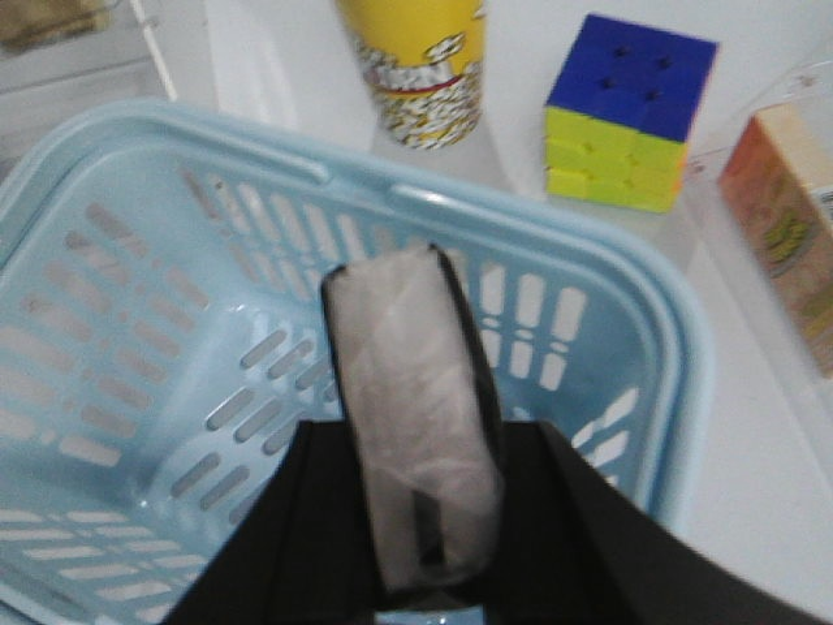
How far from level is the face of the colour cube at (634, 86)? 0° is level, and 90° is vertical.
1 degree
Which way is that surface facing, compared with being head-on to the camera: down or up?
up
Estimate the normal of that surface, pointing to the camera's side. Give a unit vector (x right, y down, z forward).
(-0.08, -0.42, -0.91)
